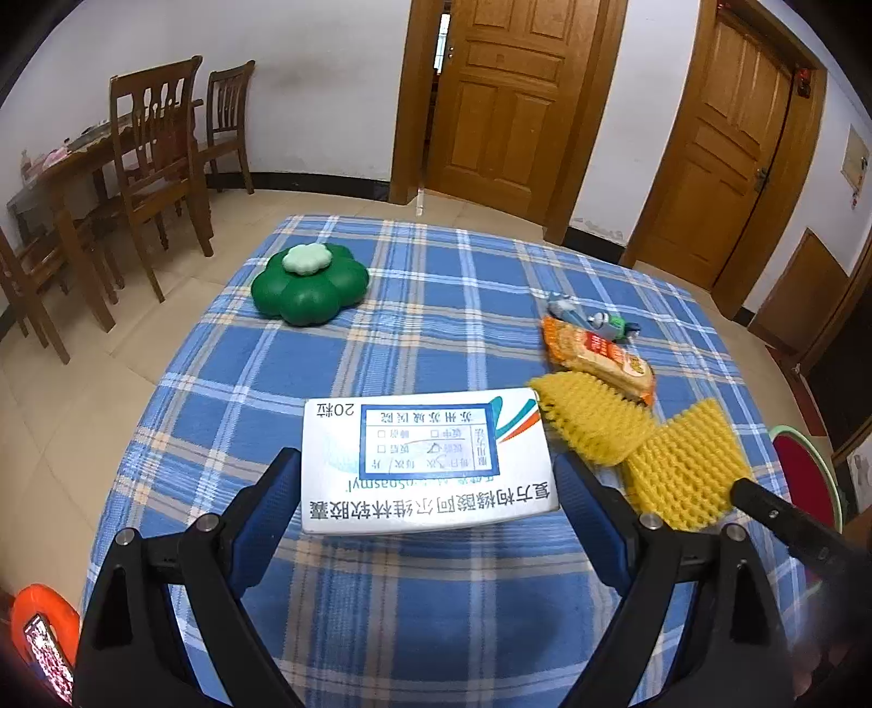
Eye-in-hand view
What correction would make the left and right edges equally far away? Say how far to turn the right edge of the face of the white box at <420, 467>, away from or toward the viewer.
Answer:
turn it 4 degrees toward the viewer
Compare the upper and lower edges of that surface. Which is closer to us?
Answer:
lower
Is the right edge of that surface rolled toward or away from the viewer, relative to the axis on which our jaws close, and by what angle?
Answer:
4 degrees away
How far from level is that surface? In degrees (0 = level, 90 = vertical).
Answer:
10 degrees
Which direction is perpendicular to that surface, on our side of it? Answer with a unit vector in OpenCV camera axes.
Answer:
(0.10, -0.53, -0.84)
